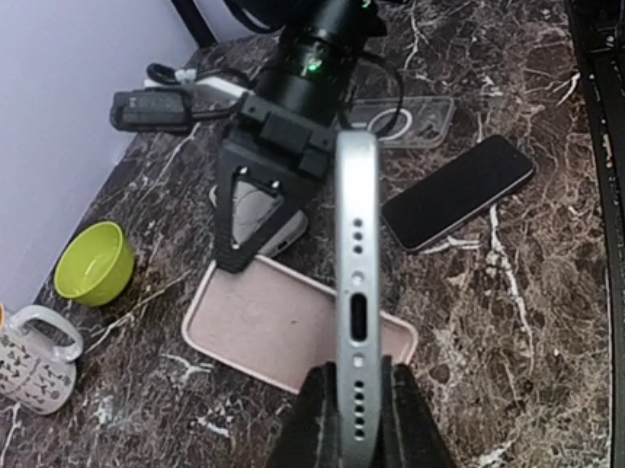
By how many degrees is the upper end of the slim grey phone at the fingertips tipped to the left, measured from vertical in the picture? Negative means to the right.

1

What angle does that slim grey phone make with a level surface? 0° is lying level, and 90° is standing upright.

32 deg

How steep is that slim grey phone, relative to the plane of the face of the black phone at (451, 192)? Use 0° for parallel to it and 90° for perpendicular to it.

31 deg

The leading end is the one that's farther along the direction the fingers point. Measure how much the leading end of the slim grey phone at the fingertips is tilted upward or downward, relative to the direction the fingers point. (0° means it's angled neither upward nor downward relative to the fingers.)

49 deg up

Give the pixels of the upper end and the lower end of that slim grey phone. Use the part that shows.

(357, 131) and (360, 467)

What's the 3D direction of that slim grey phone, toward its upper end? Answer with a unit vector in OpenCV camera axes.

(0.01, -1.00, 0.07)

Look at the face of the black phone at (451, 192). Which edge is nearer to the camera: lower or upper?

Lower

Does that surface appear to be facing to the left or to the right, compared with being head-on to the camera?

Left

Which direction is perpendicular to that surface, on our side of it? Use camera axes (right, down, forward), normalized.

(-0.44, -0.56, -0.70)

